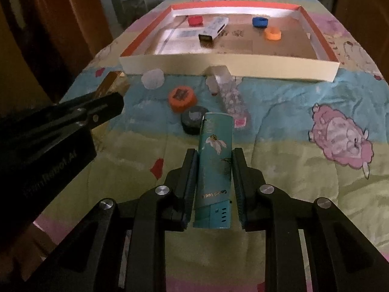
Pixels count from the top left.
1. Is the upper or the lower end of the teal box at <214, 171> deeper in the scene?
The upper end.
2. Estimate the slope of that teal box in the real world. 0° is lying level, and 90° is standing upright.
6°.
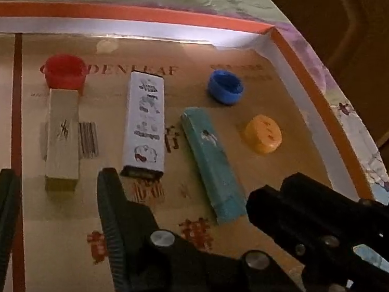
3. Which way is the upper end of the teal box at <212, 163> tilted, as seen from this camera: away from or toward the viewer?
Away from the viewer.
